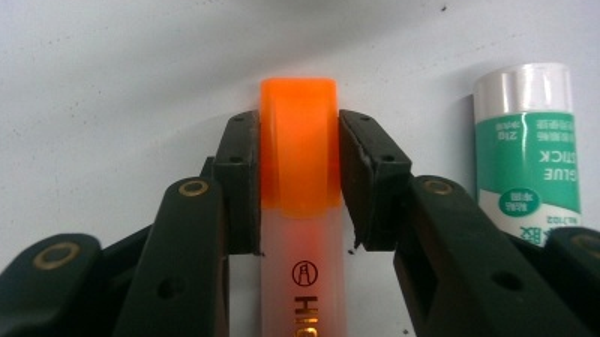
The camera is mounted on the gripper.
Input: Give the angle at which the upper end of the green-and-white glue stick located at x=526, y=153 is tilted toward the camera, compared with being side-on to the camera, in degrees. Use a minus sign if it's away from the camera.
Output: -8
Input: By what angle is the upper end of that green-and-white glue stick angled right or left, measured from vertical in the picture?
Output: 2° left
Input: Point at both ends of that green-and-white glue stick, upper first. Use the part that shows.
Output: x=522, y=64 and x=530, y=244
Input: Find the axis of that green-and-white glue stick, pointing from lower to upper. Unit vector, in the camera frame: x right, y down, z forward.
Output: (0.04, -0.99, 0.09)
